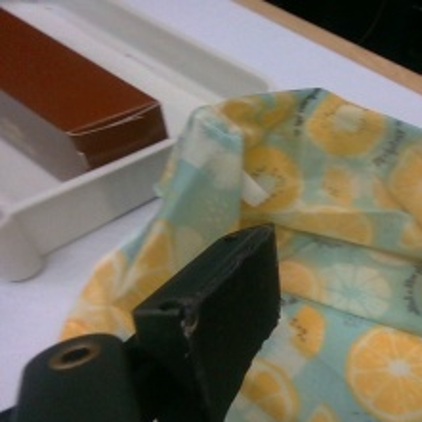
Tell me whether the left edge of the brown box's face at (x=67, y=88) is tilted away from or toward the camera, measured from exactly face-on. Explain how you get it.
Normal (right, down, forward): x=-0.12, y=-0.71, z=-0.69
Result: away from the camera

